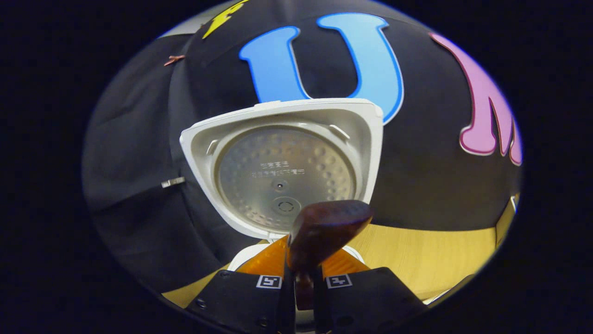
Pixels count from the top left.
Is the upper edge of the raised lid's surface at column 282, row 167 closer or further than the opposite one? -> Closer
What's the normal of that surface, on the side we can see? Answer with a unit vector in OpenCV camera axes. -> x=-0.07, y=0.49, z=-0.87
